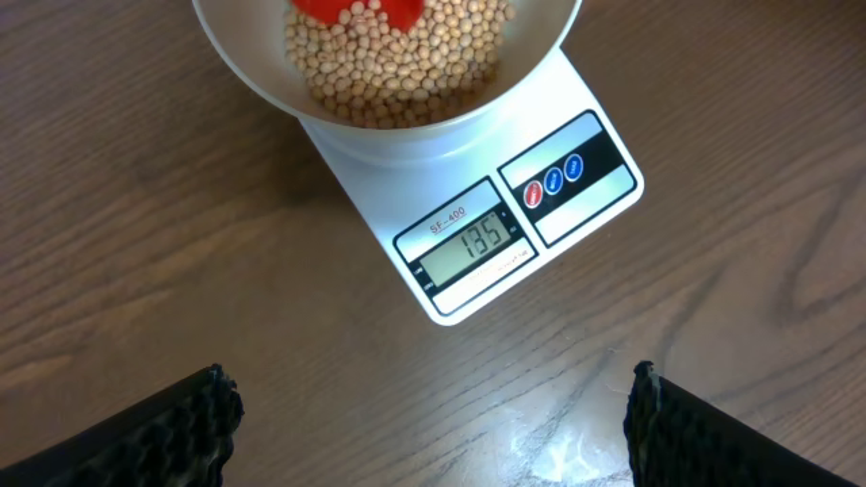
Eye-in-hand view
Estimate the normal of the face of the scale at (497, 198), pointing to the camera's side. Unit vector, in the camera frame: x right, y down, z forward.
[0.05, 0.01, -1.00]
